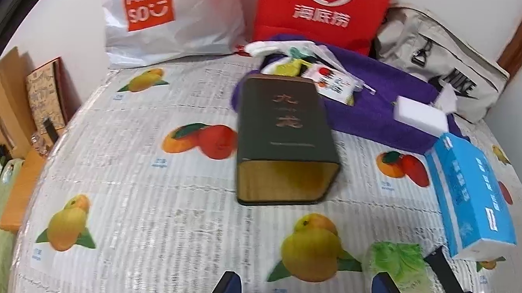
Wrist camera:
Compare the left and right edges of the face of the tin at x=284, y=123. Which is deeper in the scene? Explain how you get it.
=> Normal (right, down, forward): (0.07, -0.68, -0.73)
Result: Right.
